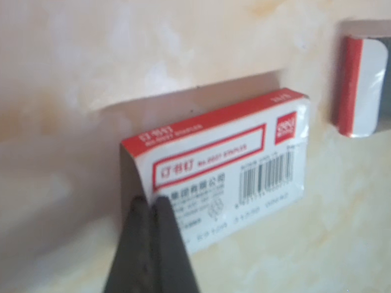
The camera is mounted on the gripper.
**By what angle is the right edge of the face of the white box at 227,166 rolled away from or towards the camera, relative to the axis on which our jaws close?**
away by 26 degrees

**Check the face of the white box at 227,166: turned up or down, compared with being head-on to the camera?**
down

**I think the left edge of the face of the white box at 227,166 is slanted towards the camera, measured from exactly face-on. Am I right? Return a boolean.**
true

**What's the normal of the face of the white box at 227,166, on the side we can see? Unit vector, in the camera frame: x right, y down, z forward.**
(0.56, 0.39, -0.73)

